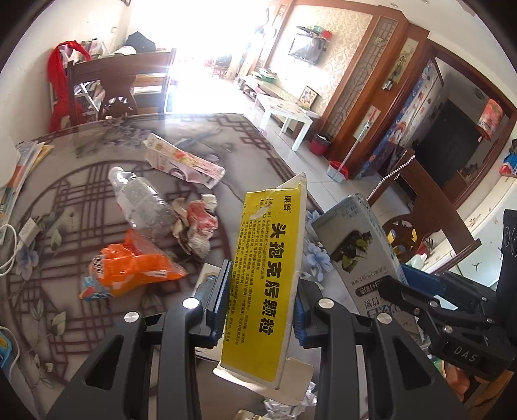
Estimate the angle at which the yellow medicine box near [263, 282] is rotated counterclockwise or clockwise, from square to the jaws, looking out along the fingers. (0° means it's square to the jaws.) 9 degrees clockwise
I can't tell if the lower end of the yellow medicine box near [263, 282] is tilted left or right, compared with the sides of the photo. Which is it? left
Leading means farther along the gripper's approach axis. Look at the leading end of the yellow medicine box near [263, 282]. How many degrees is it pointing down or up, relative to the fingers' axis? 60 degrees up
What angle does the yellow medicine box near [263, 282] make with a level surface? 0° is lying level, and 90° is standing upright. 27 degrees
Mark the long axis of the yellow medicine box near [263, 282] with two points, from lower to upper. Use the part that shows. [247, 383] and [276, 179]
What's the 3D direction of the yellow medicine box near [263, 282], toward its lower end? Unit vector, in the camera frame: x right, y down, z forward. (-0.14, 0.95, -0.29)
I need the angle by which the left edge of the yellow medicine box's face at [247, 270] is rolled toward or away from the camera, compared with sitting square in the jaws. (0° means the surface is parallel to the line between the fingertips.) 33 degrees away
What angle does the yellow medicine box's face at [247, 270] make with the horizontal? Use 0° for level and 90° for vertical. 54 degrees
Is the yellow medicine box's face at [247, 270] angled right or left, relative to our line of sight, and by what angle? 35 degrees left
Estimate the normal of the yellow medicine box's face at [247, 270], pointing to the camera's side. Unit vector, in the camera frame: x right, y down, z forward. (-0.53, -0.32, -0.79)
